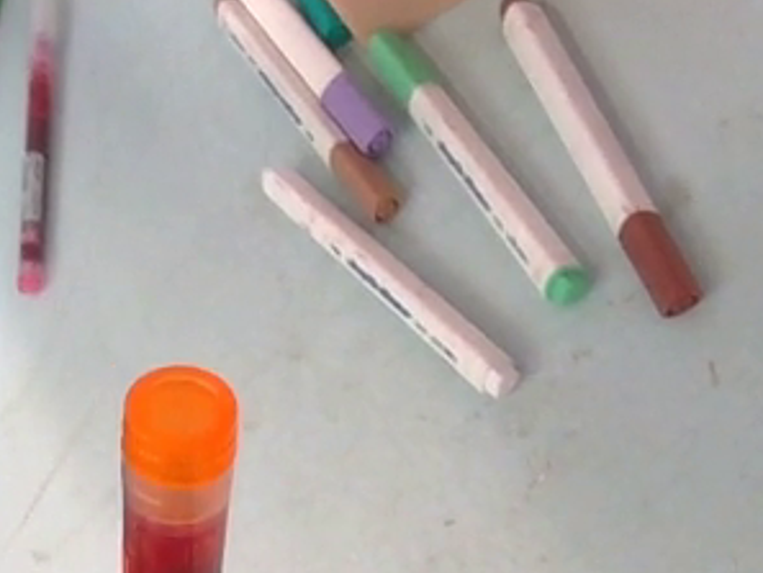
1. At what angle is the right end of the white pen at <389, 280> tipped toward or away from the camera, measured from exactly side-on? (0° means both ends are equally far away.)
toward by 34 deg
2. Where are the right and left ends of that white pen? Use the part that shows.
<512, 389> and <265, 171>
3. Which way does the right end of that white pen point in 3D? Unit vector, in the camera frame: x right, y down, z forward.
x=0.63, y=0.55, z=-0.55
